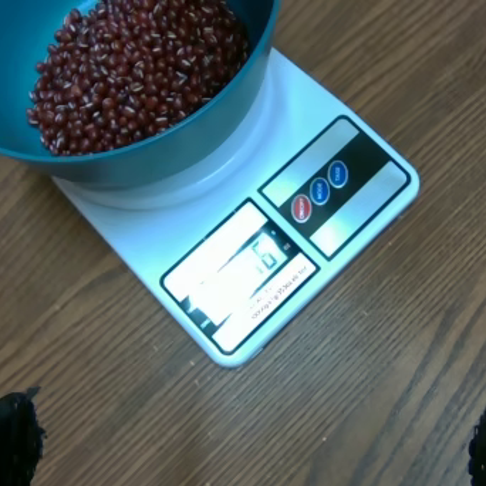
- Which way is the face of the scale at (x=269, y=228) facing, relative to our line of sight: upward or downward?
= Upward.
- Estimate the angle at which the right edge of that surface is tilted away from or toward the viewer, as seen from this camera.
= 1 deg toward the viewer.
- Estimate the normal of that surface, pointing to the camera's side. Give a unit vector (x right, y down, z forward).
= (-0.08, -0.25, -0.96)
